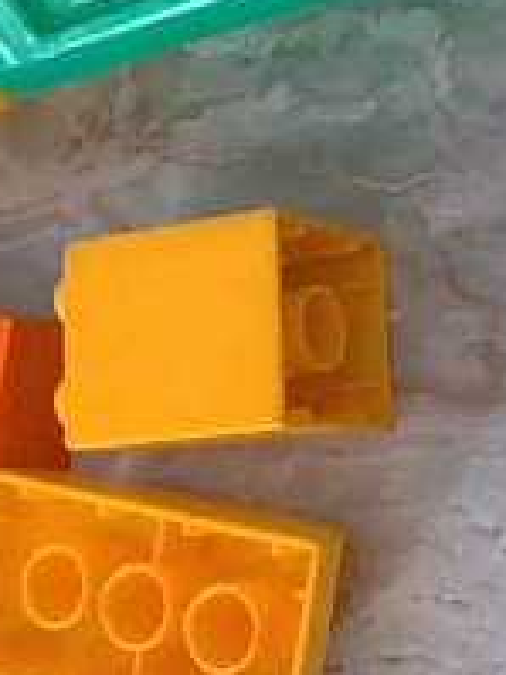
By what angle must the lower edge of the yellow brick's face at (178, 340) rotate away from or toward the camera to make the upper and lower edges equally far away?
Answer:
Turn it 5 deg away from the camera.
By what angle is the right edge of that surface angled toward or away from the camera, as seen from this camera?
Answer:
38 deg toward.
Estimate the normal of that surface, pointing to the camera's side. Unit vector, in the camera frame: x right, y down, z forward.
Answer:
x=-0.58, y=-0.07, z=-0.81
